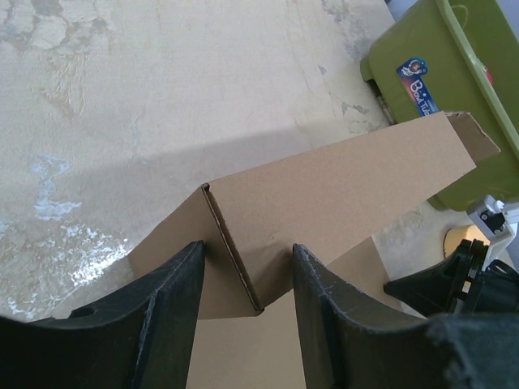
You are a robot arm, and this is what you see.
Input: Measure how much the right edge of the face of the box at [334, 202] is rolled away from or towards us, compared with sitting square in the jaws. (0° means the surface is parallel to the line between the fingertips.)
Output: away by 28 degrees
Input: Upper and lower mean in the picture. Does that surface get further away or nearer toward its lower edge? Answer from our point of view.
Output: nearer
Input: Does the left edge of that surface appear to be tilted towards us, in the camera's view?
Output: yes
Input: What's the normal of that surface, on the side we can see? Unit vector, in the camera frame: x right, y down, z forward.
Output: [0.46, -0.37, -0.81]
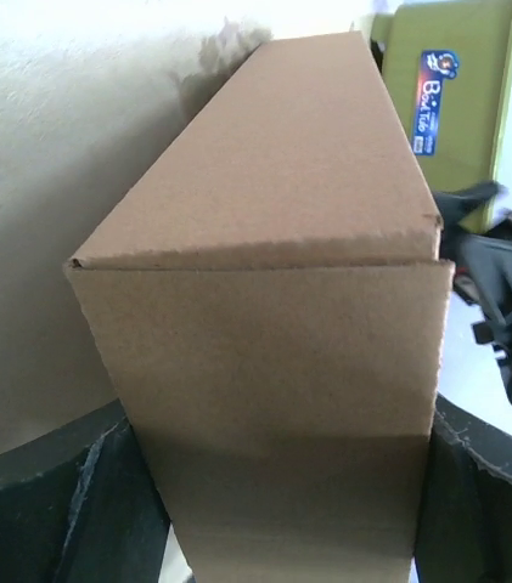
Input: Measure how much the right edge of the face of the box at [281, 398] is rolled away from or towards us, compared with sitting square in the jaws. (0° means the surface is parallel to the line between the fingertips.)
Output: towards by 2 degrees
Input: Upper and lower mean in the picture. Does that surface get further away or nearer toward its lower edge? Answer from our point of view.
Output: further away
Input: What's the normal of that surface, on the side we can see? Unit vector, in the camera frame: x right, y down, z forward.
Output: [-0.13, 0.54, -0.83]
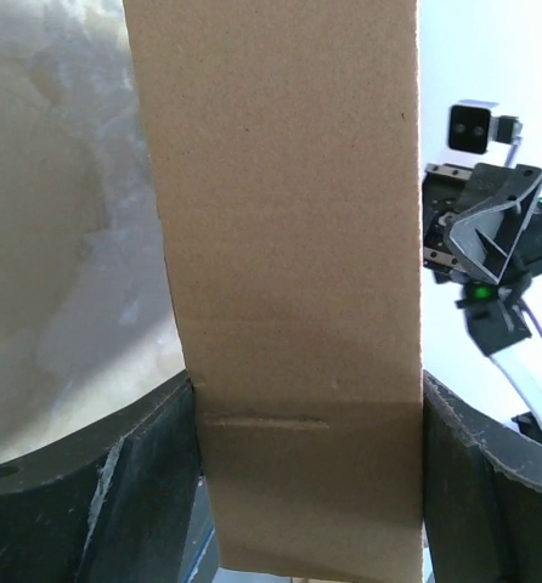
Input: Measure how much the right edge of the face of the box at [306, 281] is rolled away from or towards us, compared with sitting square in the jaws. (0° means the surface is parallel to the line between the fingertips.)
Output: towards by 10 degrees
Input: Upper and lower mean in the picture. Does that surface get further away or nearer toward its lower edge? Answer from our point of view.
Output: further away
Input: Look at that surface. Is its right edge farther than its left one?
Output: no
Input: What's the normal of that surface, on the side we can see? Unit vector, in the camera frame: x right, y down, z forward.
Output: [-0.29, 0.29, -0.91]
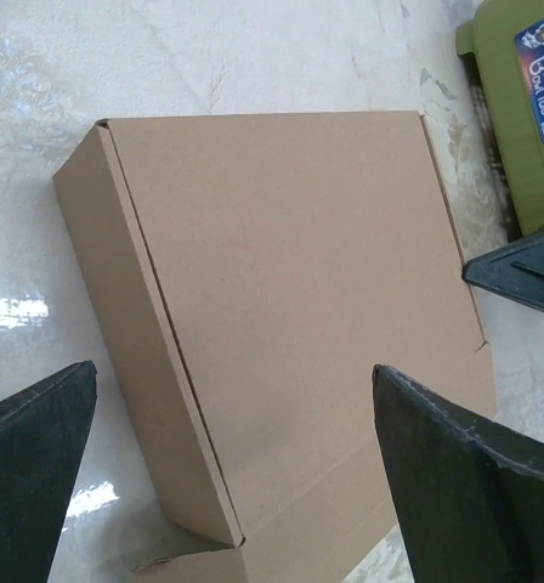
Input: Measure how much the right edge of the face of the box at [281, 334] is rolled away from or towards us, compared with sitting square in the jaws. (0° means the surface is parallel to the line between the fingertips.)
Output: away by 38 degrees
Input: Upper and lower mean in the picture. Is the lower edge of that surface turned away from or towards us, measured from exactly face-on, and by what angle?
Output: towards by 7 degrees
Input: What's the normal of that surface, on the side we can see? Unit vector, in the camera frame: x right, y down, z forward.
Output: [0.65, -0.16, -0.74]
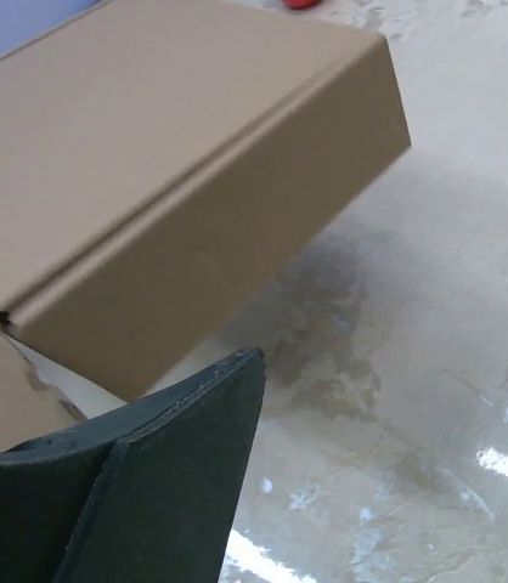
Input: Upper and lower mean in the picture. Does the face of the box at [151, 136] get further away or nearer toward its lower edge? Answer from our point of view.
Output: nearer
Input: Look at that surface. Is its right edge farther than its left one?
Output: no
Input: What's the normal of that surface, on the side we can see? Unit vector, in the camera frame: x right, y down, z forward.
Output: [-0.41, -0.59, -0.69]
